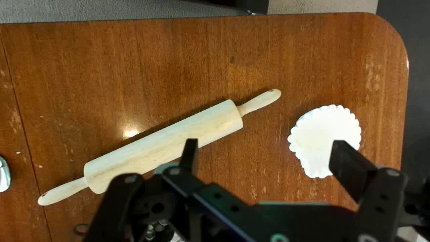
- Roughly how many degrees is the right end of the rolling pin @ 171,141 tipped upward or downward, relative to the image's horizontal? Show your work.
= Ends: right 280,92; left 37,201
Result: Upward by 24°.
